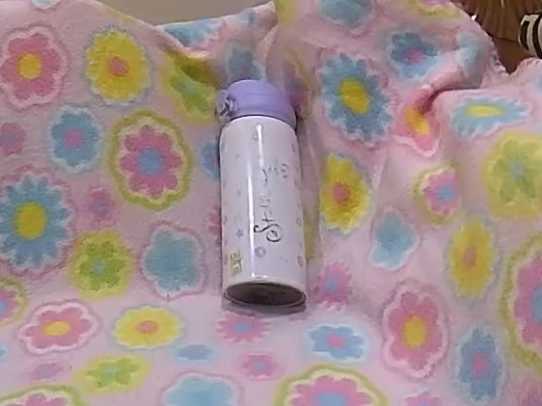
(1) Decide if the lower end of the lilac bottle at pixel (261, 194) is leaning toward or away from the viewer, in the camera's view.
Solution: Toward the viewer.
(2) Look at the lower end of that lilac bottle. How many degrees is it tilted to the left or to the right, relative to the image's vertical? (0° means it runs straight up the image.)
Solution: 1° to the right.
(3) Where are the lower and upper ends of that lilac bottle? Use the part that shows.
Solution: (262, 311) and (256, 78)
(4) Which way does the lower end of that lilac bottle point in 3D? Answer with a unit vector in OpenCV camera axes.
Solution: (-0.01, 0.89, -0.46)
